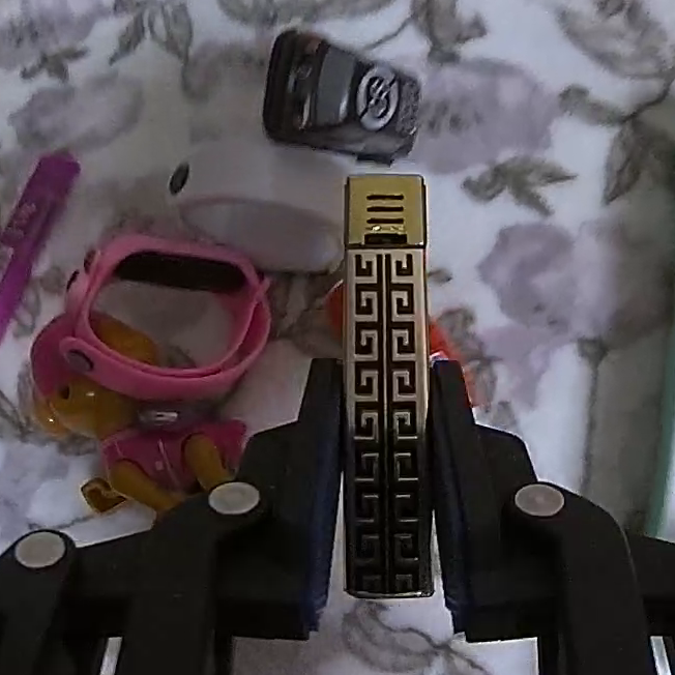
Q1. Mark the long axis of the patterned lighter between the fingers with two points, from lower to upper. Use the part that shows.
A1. (x=385, y=597) and (x=388, y=174)

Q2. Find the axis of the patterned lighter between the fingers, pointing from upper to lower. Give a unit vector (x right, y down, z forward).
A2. [-0.03, 0.97, -0.24]

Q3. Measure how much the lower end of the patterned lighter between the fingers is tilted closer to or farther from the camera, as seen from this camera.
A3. 10 deg closer to the camera

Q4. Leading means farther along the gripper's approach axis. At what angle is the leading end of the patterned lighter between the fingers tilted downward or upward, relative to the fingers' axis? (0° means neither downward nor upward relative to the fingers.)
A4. 50 deg upward

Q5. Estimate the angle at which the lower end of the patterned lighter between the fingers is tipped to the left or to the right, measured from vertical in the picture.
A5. 0 deg

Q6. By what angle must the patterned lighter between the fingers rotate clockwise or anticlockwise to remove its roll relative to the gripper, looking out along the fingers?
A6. turn it 1 deg anticlockwise

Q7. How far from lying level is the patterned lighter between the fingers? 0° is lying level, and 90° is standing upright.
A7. 3 deg

